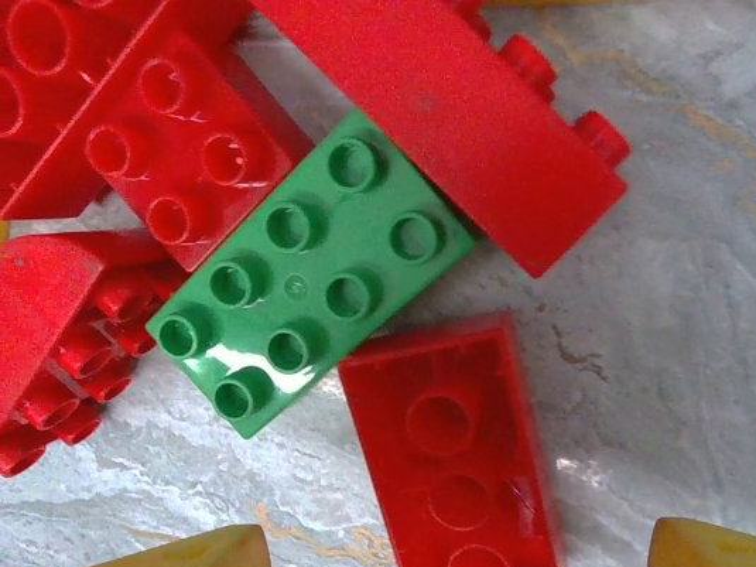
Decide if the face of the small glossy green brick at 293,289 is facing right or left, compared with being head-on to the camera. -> left
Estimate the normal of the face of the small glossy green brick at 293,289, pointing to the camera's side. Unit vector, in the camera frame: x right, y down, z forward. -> [-0.27, 0.15, -0.95]
